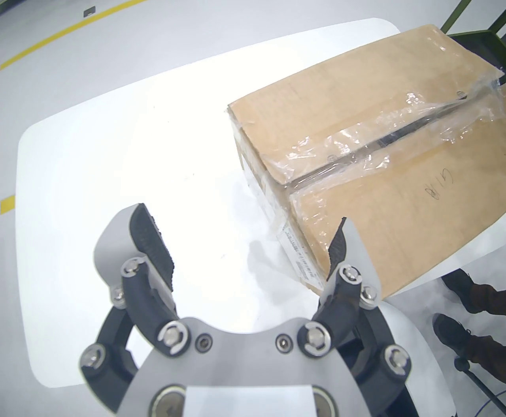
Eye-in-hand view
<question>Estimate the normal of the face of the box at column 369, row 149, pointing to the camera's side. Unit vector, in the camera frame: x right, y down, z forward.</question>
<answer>x=-0.01, y=-0.22, z=-0.98</answer>
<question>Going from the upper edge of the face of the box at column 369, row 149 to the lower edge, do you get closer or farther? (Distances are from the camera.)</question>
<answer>Closer.</answer>
